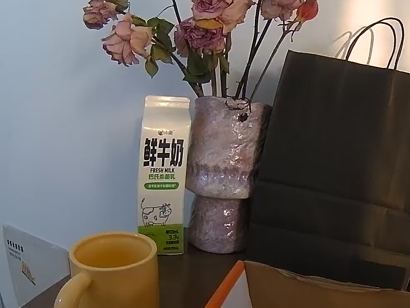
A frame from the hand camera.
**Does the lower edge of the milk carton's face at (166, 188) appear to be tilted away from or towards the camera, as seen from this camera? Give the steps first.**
Normal (right, down, forward): (0.22, 0.11, -0.97)
Result: away

